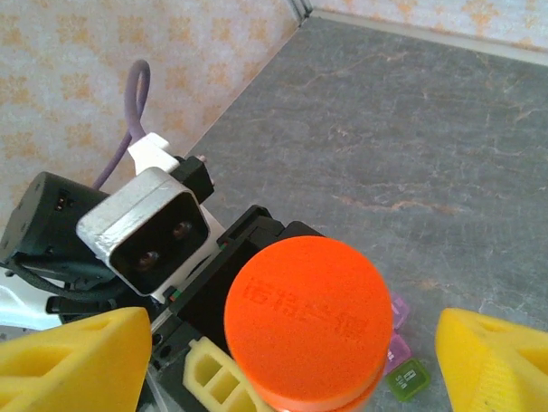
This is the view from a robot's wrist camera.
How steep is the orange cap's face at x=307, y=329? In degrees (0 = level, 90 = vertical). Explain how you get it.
Normal (right, down, forward): (-0.08, -0.55, -0.83)
Up: (-0.48, -0.44, -0.76)
Result: 24°.
